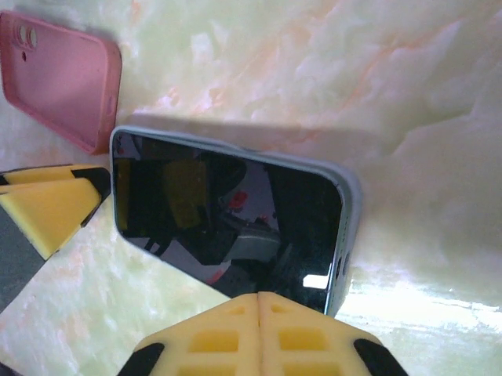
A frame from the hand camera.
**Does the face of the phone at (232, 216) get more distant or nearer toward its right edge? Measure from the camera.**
Nearer

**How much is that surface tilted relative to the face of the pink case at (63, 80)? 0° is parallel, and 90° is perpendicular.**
4°

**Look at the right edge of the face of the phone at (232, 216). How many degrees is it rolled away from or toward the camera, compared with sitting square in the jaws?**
36° toward

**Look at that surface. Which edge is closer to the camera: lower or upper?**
Upper

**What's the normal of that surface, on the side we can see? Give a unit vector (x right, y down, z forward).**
[-0.59, 0.17, -0.79]

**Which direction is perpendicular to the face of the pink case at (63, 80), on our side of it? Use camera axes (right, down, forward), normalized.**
[-0.54, 0.14, -0.83]

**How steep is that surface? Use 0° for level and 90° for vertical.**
1°

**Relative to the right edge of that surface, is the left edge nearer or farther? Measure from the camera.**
Farther

